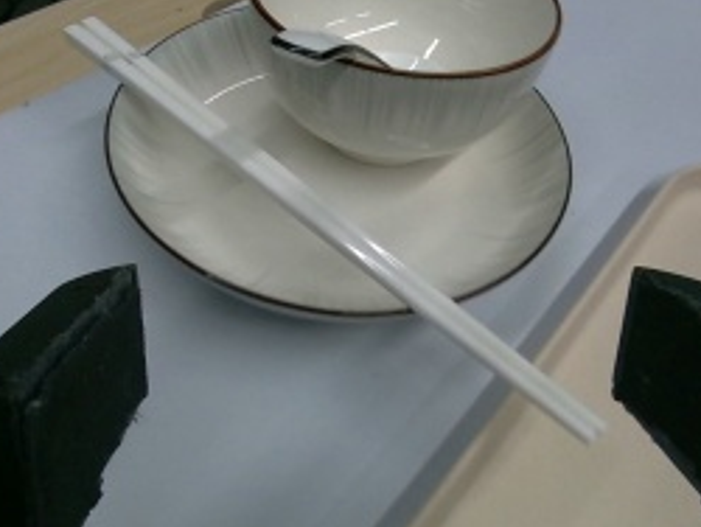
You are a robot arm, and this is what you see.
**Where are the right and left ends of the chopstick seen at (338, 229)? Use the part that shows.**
(597, 435) and (73, 19)

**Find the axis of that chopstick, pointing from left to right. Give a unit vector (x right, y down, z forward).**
x=0.74, y=0.60, z=-0.30

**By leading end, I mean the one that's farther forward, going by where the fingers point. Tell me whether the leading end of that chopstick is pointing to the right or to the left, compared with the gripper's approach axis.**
to the left

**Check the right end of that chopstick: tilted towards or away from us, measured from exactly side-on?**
towards us

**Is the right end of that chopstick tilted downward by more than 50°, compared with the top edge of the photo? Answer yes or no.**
no

